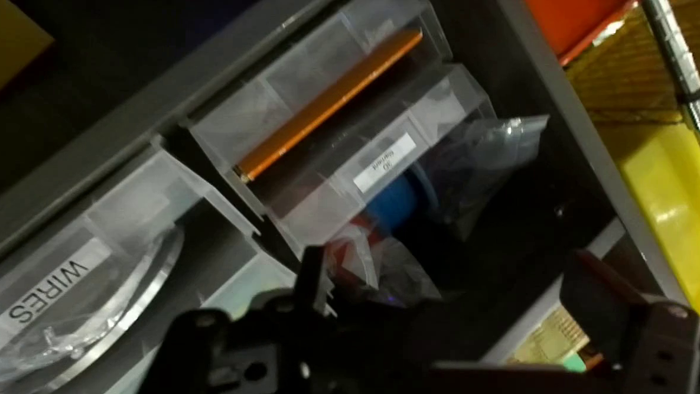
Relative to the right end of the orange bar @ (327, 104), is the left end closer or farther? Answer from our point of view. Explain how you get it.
Ends: left (239, 176); right (419, 28)
Axis, right to left (right, down, forward): x=-0.75, y=0.65, z=-0.12
Result: closer
